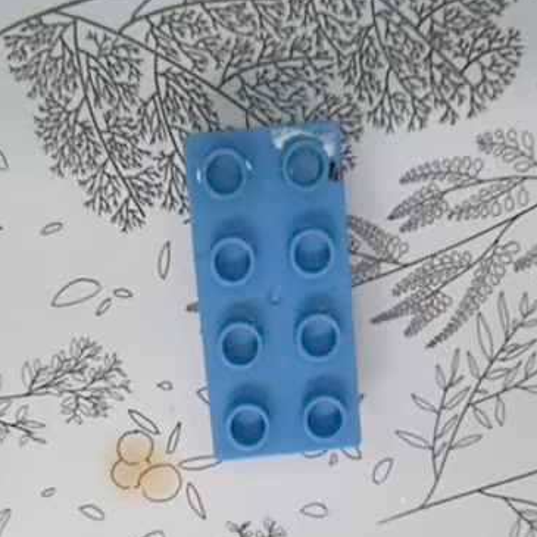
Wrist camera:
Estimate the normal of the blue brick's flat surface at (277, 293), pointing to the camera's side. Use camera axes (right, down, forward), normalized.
(0.03, 0.11, -0.99)

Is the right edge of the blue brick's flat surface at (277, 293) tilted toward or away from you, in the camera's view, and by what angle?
2 degrees away from me

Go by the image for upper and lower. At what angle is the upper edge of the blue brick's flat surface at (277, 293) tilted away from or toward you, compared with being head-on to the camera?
8 degrees toward me

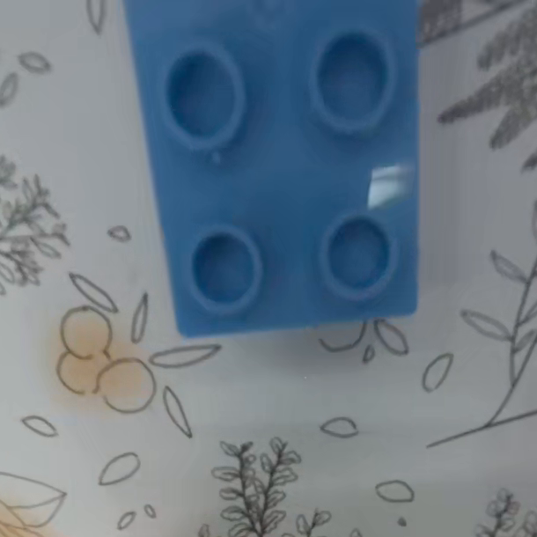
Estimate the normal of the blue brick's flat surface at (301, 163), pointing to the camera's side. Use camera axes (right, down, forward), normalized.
(-0.04, 0.09, -1.00)

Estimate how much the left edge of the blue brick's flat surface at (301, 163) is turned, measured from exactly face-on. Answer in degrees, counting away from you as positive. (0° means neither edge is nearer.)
0

